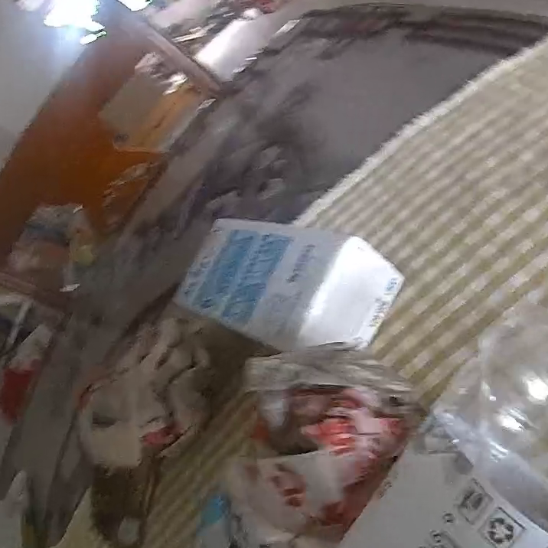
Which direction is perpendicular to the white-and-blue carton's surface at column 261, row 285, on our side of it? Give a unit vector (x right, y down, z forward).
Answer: [-0.71, -0.43, -0.56]
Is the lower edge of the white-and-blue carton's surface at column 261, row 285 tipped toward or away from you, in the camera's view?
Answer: Toward me
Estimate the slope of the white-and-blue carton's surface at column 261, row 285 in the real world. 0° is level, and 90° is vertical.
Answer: 3°
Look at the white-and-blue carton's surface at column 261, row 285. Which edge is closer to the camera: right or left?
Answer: The right edge
